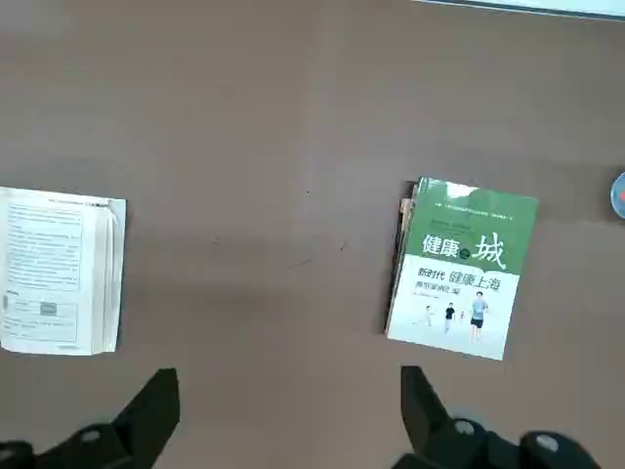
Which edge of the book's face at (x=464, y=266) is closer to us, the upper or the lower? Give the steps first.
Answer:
Normal (right, down, forward): (-0.03, 0.07, -1.00)
Result: upper
